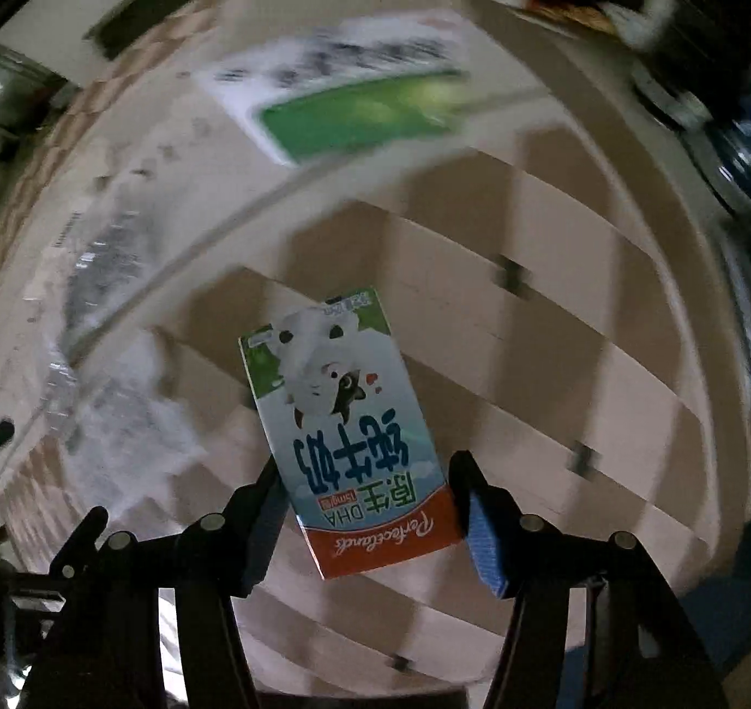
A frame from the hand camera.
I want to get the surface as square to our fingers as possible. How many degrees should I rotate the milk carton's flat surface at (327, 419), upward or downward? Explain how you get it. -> Normal (right, down, forward): x=-0.08, y=-0.28, z=-0.96
Fingers: x=-0.01, y=-0.21, z=0.98
Result: Turn it 28° downward.
